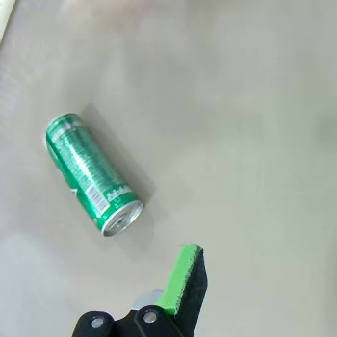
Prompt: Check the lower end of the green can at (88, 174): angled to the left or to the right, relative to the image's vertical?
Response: right

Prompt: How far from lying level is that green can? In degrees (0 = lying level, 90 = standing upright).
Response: 1°

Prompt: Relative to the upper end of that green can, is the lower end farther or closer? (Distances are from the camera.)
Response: closer

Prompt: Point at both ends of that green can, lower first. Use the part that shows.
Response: (126, 227) and (53, 120)

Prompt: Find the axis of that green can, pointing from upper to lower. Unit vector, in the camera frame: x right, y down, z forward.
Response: [0.61, 0.71, -0.35]

